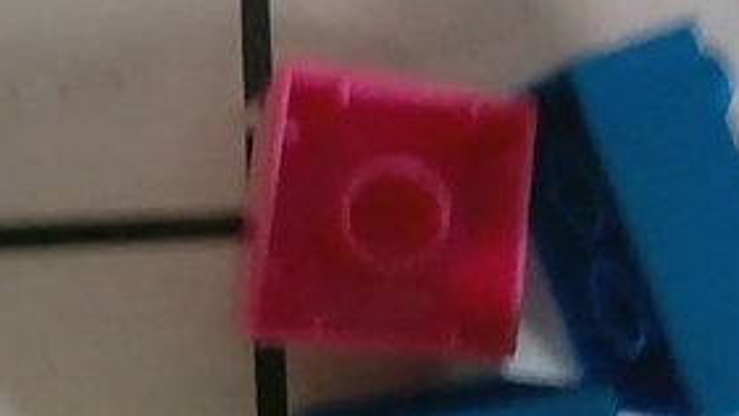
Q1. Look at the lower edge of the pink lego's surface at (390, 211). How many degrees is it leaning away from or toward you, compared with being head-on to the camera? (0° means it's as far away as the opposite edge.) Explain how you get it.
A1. Normal (right, down, forward): (0.23, -0.13, -0.96)
Result: 7° toward

